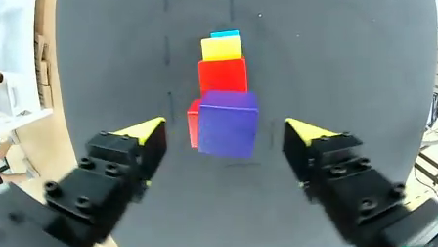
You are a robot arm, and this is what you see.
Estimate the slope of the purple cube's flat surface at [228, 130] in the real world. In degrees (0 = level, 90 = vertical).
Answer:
8°.
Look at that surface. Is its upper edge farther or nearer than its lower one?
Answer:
Nearer.
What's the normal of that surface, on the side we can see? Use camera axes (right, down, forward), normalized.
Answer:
(-0.10, 0.53, -0.84)
